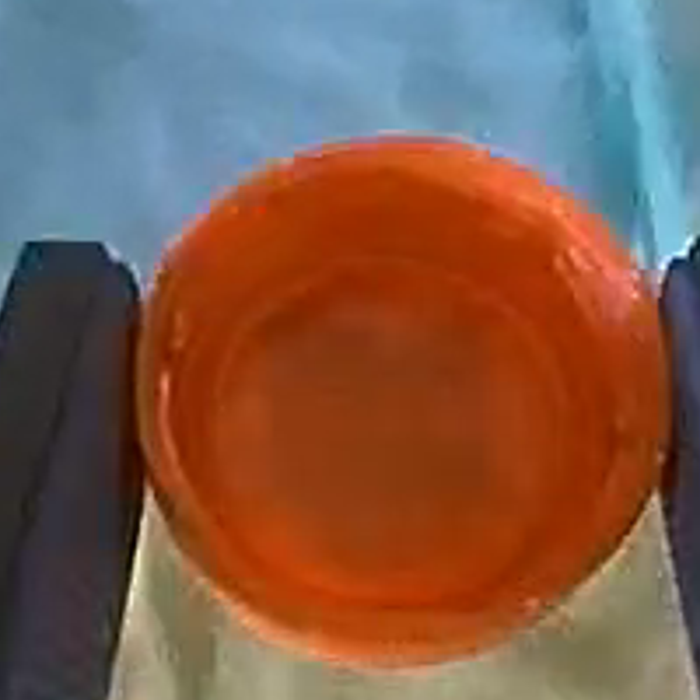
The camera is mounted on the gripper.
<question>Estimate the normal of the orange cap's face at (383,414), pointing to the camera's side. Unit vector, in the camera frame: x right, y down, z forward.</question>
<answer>[-0.01, 0.02, -1.00]</answer>
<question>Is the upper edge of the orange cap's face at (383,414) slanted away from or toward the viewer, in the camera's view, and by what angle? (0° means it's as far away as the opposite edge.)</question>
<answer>Toward by 3°.</answer>
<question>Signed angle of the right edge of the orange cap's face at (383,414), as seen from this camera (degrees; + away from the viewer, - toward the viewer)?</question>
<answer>0</answer>
